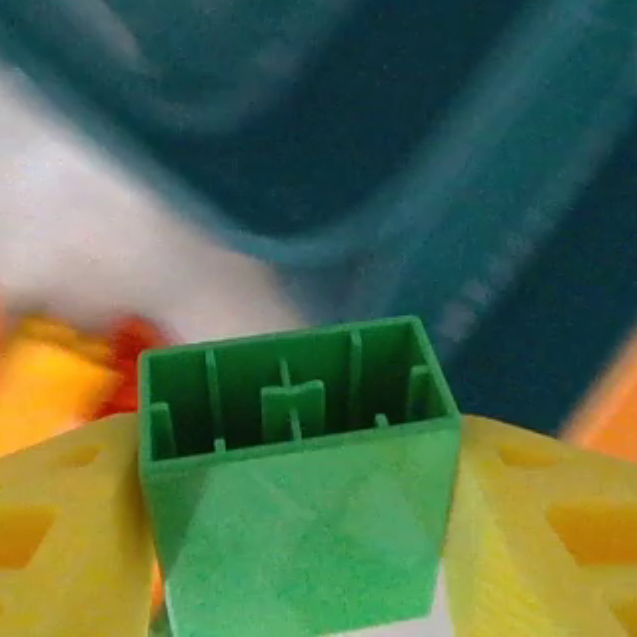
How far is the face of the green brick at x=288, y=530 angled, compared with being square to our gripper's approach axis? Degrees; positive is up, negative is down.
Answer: -2
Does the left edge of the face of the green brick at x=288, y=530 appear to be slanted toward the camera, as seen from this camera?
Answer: yep
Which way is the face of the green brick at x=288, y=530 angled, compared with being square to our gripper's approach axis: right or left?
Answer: right
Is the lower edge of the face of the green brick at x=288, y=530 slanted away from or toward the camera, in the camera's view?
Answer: away
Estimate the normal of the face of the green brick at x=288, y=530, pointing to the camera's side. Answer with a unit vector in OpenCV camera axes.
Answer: [0.20, 0.63, -0.75]
